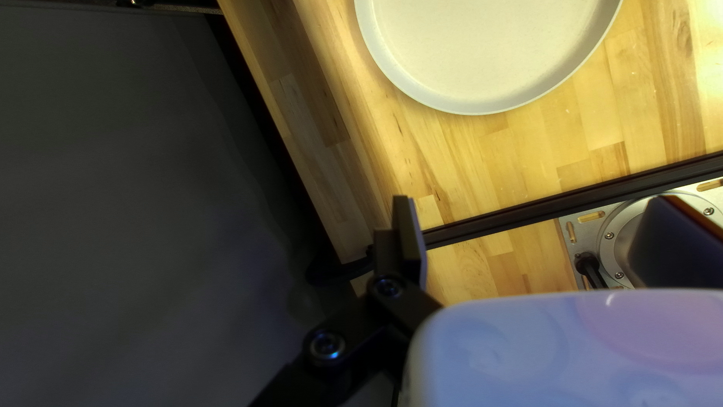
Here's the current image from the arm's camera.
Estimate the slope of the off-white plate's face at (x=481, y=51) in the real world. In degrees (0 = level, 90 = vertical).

1°

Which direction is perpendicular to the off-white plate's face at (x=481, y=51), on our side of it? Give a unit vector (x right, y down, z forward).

[-0.20, 0.39, -0.90]

